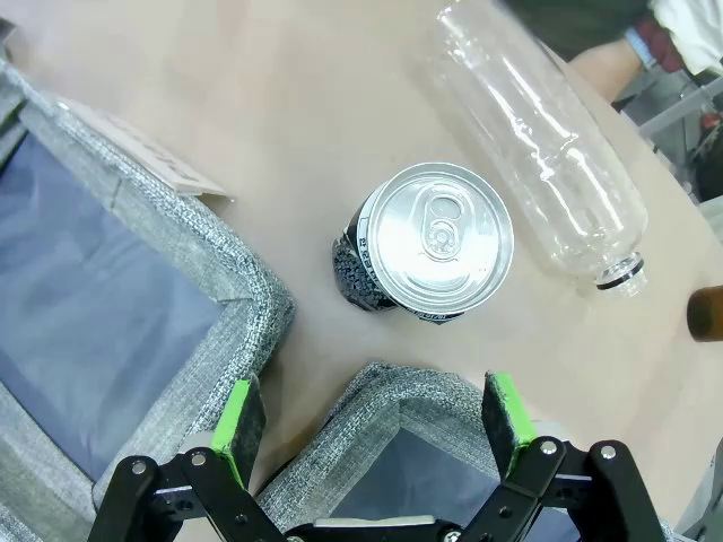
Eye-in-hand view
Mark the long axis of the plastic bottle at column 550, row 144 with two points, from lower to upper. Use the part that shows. column 626, row 297 and column 453, row 3
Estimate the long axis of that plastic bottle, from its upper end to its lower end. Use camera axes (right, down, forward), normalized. x=0.50, y=0.87, z=0.00
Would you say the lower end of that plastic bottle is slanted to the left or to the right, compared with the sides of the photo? Right
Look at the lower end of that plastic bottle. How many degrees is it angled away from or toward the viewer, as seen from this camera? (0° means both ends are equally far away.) 3° toward
